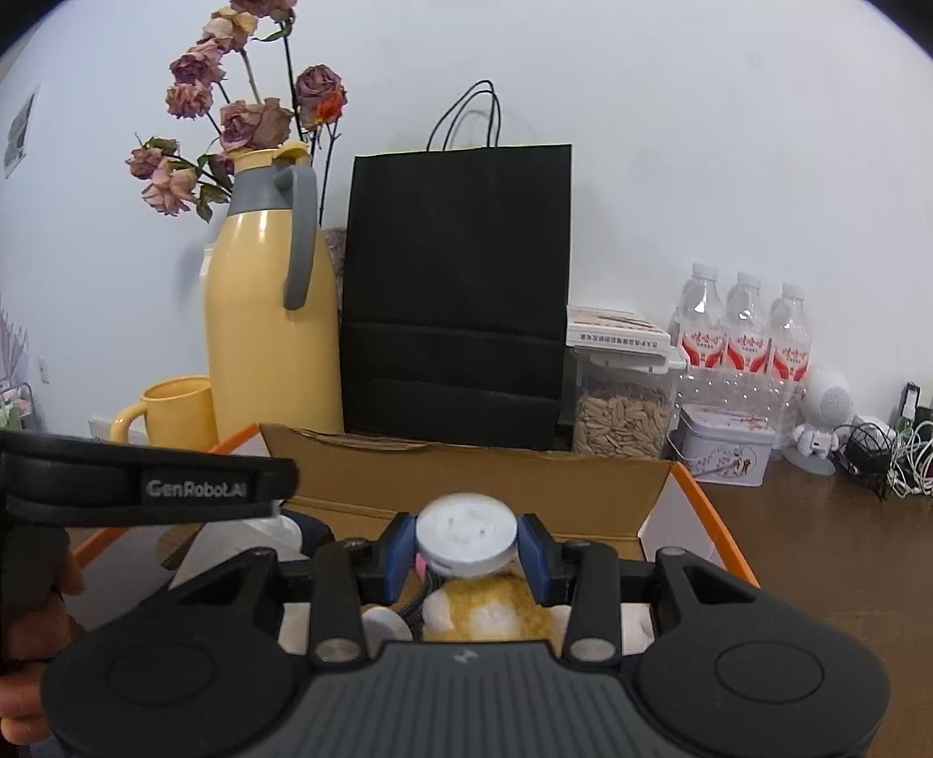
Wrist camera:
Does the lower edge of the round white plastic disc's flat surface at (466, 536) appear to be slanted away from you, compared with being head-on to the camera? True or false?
False.

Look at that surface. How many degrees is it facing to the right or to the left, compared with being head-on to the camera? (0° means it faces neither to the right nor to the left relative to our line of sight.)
4 deg left.

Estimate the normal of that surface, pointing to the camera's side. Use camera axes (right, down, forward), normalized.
x=-0.05, y=-0.83, z=-0.56

